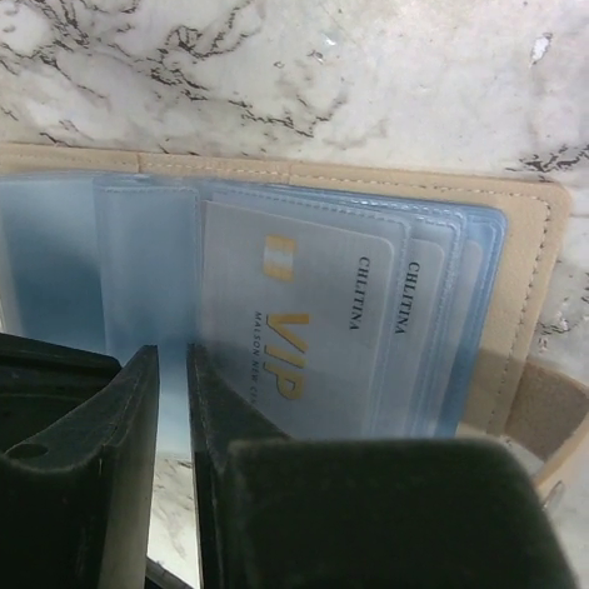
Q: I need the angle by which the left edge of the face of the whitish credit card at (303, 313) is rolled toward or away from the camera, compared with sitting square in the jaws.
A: 35° away.
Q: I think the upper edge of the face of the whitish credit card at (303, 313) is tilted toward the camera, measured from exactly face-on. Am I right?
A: Yes.
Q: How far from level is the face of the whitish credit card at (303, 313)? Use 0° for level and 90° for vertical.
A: 8°.
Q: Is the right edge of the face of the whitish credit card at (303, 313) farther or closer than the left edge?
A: Closer.
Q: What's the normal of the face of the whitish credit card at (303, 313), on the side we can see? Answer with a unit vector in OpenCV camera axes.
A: [-0.40, 0.27, -0.87]
